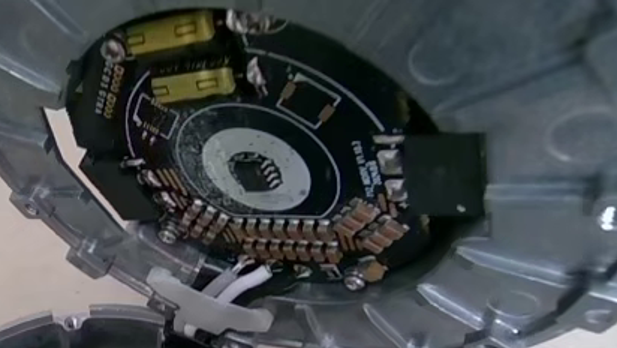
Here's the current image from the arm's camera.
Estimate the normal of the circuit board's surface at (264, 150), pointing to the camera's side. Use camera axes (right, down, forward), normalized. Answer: x=-0.26, y=0.72, z=-0.65
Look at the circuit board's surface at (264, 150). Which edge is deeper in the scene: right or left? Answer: the left edge
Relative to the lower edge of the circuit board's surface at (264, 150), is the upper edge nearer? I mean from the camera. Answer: yep
